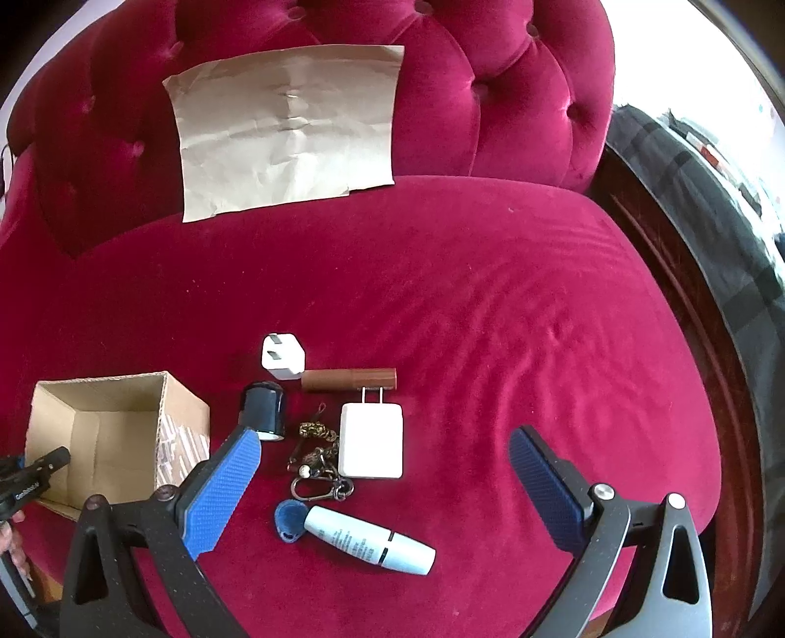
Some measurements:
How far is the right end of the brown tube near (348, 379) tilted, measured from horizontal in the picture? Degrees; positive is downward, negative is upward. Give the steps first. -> Ends: right (396, 377); left (301, 381)
Result: -3
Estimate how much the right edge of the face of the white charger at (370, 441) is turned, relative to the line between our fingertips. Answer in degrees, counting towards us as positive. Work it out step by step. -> Normal (right, down, forward): [0.01, -0.53, -0.85]
Line between the fingertips: [1.00, 0.00, 0.02]
Result: 1
